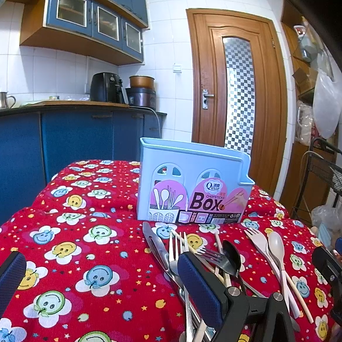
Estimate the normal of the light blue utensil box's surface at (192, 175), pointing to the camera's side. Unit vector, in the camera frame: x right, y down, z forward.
[0.16, 0.30, -0.94]

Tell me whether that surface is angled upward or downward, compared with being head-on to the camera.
Down

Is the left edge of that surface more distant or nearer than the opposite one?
Nearer

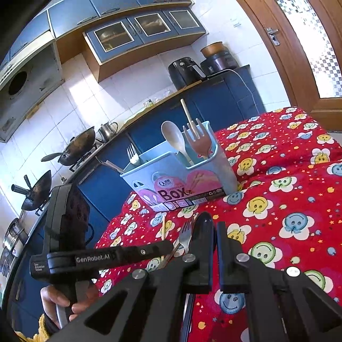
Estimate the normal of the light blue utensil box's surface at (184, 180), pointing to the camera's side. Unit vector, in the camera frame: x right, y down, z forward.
[-0.27, 0.59, -0.76]

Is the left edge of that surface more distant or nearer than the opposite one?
More distant

